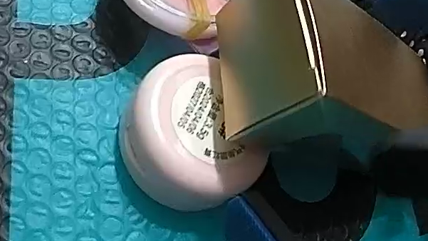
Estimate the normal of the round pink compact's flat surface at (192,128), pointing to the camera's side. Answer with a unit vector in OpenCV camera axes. (0.44, -0.39, -0.81)
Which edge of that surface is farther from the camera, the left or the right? right
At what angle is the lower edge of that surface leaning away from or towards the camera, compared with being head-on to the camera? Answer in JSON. {"direction": "towards", "degrees": 24}
